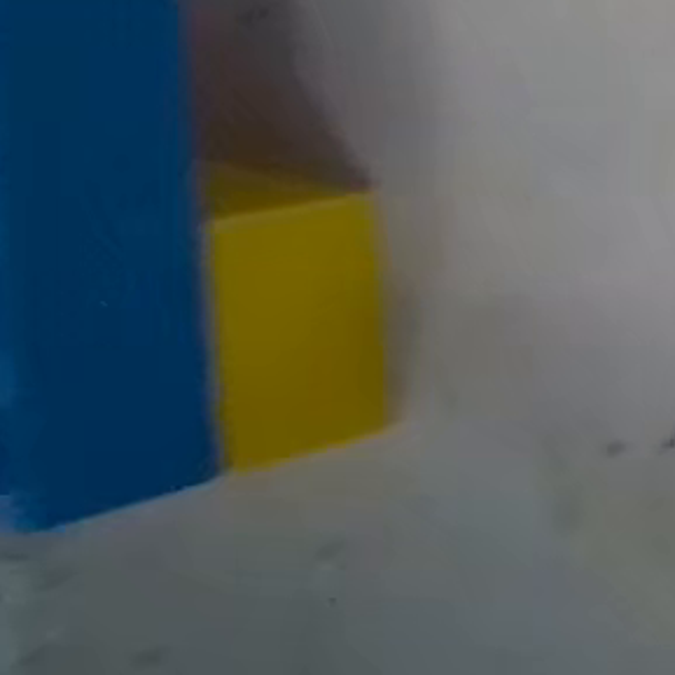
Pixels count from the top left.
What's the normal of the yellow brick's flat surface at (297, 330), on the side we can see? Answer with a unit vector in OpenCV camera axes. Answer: [0.76, 0.08, -0.65]
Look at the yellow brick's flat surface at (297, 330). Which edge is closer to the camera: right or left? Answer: Left
